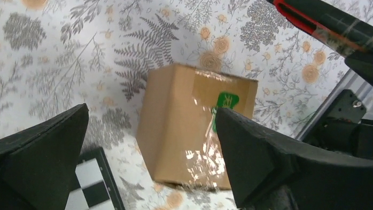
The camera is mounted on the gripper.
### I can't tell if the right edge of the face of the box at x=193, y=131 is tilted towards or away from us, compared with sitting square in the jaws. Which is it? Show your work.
Normal (right, down, forward): x=0.32, y=0.08, z=-0.94
Line between the fingertips: x=0.99, y=0.00, z=0.14
Result: Away

